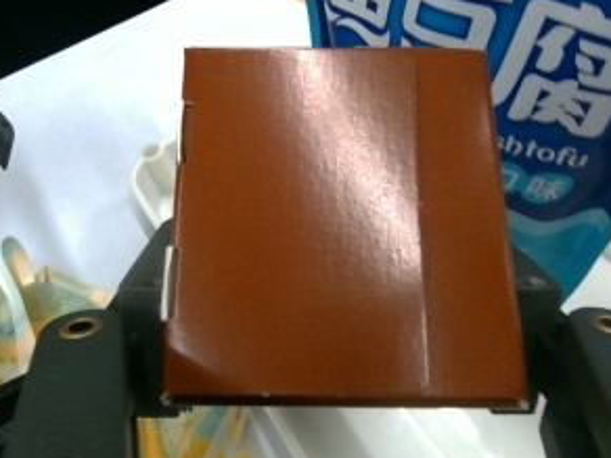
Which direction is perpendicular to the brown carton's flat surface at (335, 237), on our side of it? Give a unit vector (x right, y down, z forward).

x=0.02, y=-0.32, z=-0.95

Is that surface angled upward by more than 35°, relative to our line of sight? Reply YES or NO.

NO

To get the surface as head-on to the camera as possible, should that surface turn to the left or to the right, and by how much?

Turn it 5° to the left

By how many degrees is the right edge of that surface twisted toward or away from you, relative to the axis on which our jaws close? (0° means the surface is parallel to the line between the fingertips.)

1° toward me

